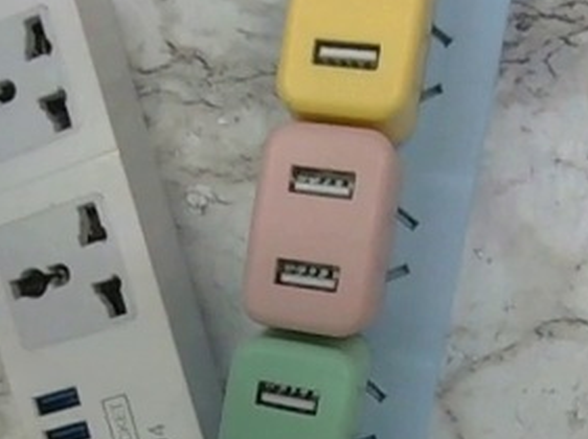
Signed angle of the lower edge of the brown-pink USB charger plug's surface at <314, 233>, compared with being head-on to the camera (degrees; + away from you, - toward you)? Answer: -2
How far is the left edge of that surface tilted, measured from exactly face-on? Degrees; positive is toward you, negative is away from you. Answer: -7
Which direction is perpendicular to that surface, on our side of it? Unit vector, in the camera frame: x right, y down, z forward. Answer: x=-0.15, y=-0.05, z=-0.99
